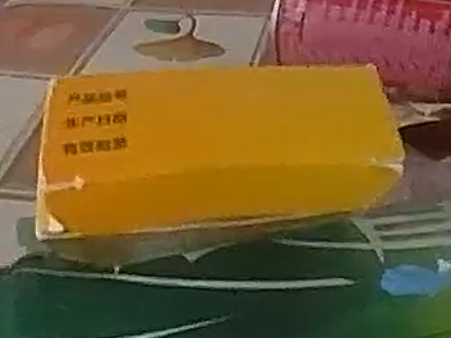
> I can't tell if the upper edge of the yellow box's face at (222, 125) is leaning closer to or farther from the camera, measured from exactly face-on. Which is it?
farther from the camera
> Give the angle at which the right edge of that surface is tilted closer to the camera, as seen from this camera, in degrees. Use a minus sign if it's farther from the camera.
-7
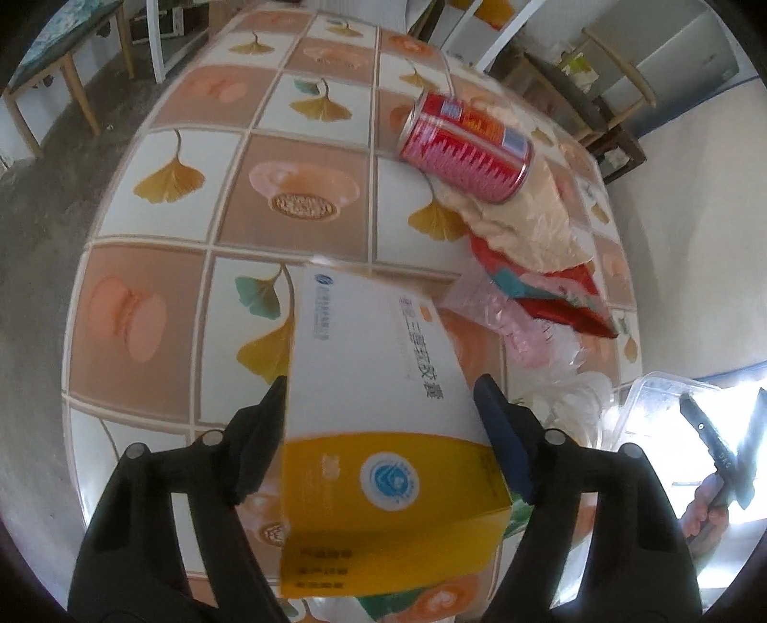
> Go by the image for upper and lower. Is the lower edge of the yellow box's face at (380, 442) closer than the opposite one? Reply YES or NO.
YES
